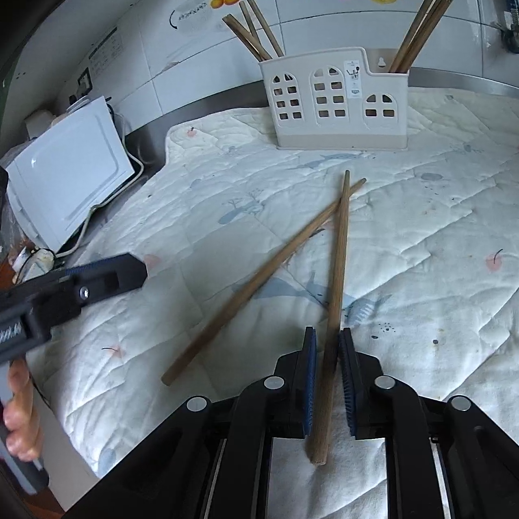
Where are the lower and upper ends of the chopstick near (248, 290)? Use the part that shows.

(164, 383) and (339, 200)

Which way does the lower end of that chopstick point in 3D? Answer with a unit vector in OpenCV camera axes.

(-0.67, 0.64, -0.37)

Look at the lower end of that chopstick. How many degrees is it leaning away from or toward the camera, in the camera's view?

20° toward the camera

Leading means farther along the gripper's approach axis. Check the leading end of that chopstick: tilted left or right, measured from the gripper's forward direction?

Right

